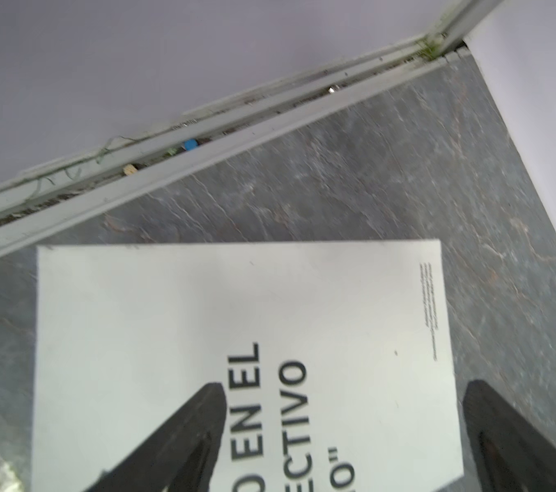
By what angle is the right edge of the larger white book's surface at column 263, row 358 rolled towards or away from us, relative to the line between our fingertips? away by 26 deg
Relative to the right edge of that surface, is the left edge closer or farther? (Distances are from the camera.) closer
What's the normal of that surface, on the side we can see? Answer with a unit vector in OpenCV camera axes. [0.24, -0.12, -0.96]
